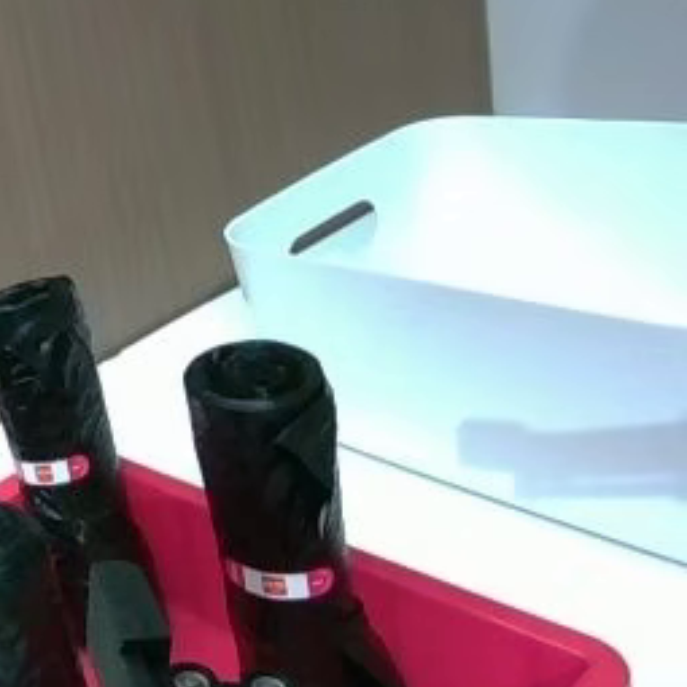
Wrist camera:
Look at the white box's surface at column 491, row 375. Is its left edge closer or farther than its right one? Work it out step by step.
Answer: Normal (right, down, forward): [-0.60, 0.48, -0.63]
Result: Farther
